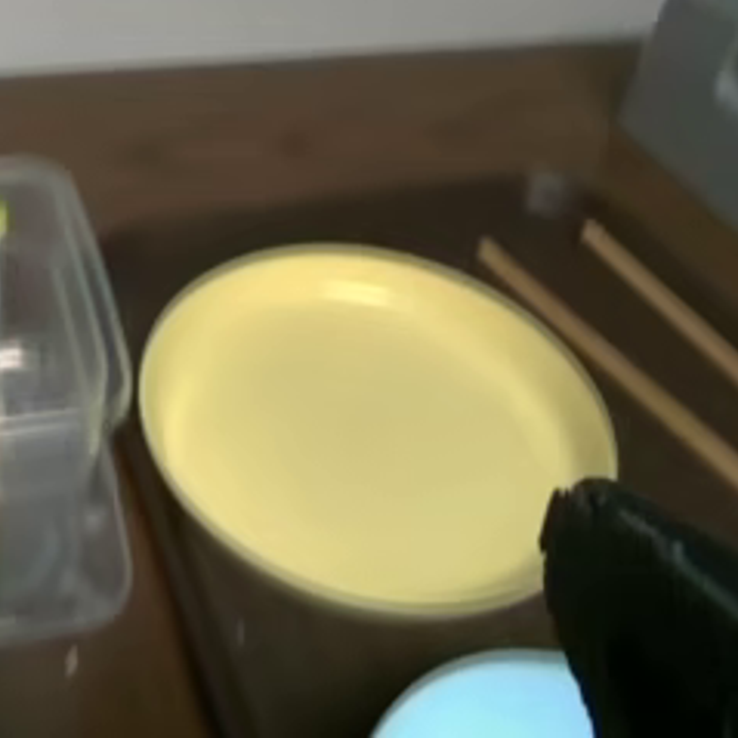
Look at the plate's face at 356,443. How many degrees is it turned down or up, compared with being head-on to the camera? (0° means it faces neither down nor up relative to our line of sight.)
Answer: up by 40 degrees
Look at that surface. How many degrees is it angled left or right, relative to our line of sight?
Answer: right by 15 degrees
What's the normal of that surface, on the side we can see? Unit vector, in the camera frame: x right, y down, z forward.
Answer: [0.21, -0.69, -0.70]
